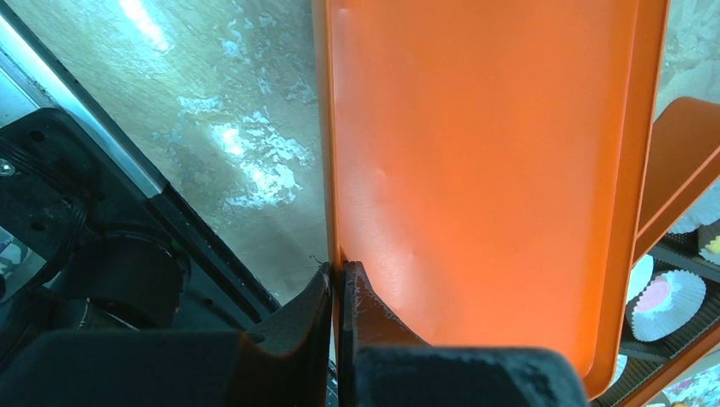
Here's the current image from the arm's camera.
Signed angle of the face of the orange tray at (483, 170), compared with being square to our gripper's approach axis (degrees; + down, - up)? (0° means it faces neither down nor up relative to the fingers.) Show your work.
Normal (right, down, forward): (0.31, 0.23, -0.92)
Fingers: (0.01, -0.73, 0.68)
Result: -33
